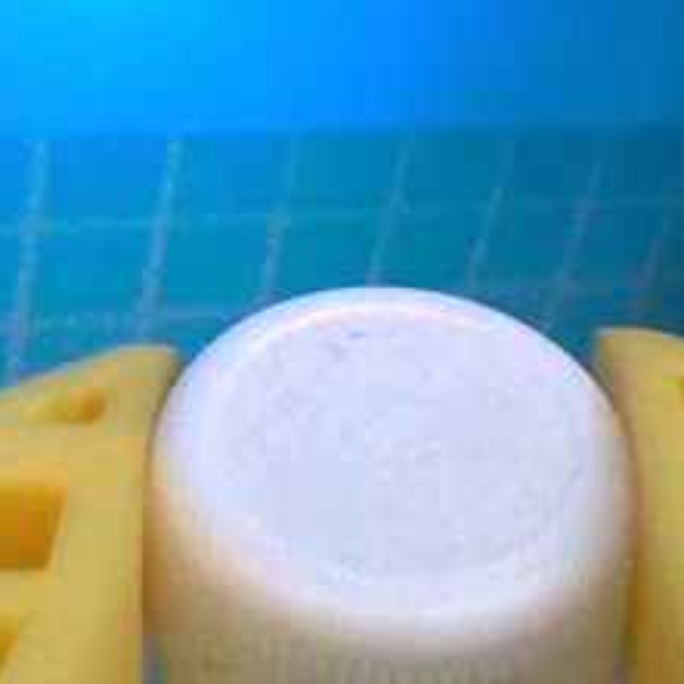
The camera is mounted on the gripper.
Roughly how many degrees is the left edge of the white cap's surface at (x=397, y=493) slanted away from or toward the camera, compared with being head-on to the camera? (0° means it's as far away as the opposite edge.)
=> toward by 4 deg
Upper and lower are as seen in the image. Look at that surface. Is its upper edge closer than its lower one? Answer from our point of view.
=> no
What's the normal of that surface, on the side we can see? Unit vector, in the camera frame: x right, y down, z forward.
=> x=0.03, y=-0.69, z=-0.72
